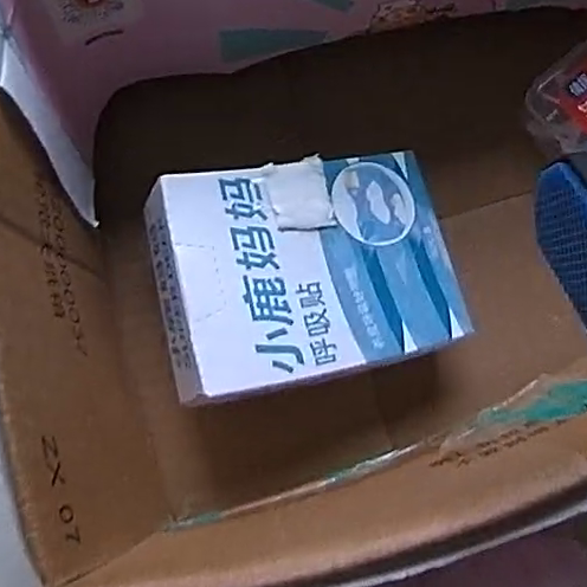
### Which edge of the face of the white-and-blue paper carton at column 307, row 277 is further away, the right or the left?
The right edge

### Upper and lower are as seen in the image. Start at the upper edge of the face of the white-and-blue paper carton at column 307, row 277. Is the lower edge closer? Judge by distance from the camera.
Yes

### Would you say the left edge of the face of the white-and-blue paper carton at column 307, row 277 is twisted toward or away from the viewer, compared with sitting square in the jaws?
Toward the viewer

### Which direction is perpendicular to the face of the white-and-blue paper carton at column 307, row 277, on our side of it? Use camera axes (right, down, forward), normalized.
(0.34, -0.26, -0.90)

